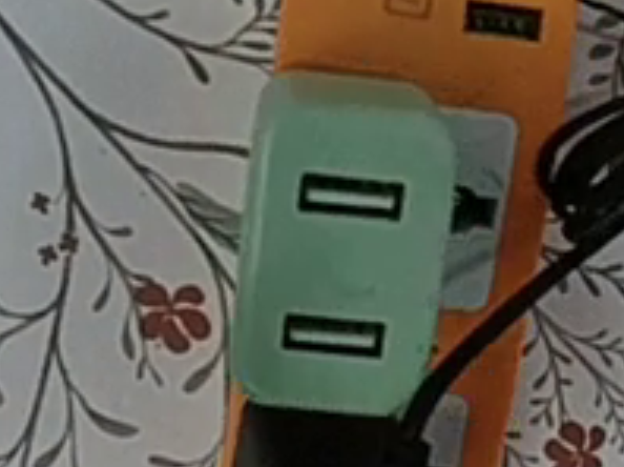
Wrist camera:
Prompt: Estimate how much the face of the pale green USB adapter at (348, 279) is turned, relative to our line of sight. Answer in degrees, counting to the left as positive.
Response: -3

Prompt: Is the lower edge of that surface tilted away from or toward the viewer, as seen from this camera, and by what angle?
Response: away from the viewer by 20°

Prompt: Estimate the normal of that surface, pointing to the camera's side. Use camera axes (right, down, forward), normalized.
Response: (0.01, 0.30, -0.95)

